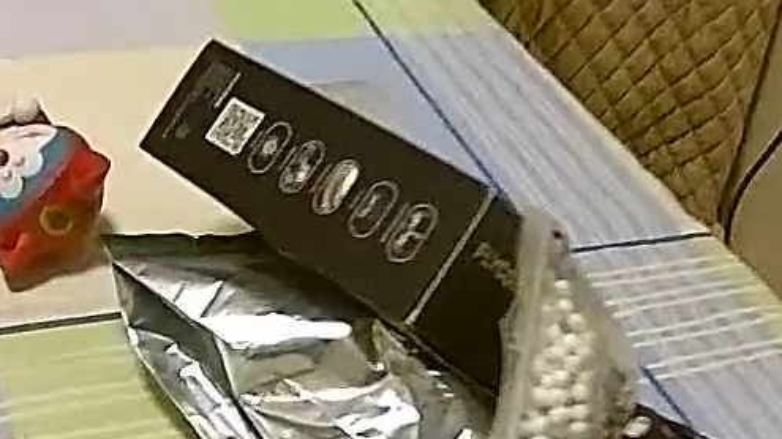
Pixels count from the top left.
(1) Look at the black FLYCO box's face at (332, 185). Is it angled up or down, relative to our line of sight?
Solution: up
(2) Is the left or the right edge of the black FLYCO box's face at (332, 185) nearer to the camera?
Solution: right
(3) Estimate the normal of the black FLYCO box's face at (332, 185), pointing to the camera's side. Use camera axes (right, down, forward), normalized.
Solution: (-0.45, -0.41, -0.80)
